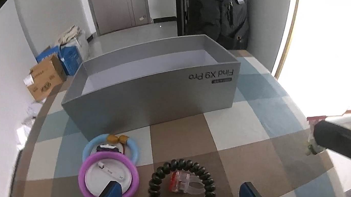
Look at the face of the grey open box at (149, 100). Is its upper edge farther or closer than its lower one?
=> closer
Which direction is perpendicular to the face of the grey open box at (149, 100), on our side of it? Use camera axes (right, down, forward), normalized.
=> [0.24, 0.60, -0.76]
